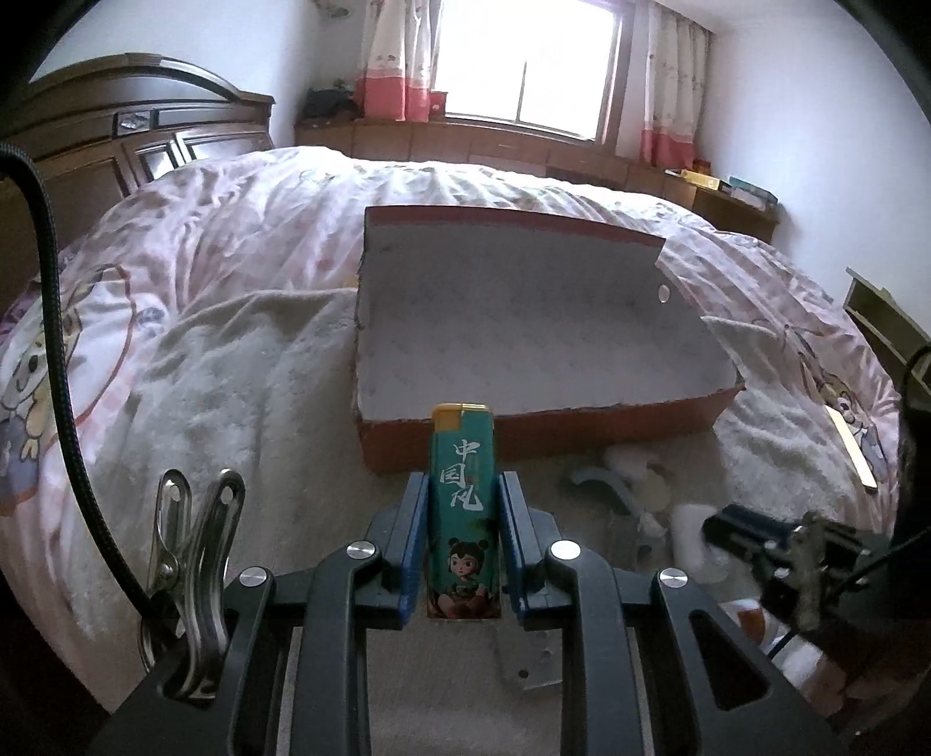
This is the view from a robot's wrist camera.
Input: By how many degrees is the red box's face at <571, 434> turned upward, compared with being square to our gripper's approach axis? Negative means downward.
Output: -36
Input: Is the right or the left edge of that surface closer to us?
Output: left
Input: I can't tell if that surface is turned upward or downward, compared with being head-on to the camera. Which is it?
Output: down
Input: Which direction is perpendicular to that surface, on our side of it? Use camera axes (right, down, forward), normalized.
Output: (0.15, 0.75, -0.64)
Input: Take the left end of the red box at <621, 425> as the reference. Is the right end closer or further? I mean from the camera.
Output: further
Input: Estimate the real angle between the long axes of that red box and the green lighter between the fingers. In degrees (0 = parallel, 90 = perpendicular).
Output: 81°
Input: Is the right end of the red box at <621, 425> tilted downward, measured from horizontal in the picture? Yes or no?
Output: no
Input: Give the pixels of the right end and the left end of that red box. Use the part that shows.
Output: <744, 404> and <495, 442>
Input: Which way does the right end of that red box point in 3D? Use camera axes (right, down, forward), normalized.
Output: (0.98, -0.07, 0.19)
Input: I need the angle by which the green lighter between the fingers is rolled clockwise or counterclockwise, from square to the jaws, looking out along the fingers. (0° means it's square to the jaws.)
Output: 0°
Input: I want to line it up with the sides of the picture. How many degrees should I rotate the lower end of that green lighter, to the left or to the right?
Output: 0°
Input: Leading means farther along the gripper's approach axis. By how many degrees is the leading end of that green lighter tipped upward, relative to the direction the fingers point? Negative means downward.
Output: 46
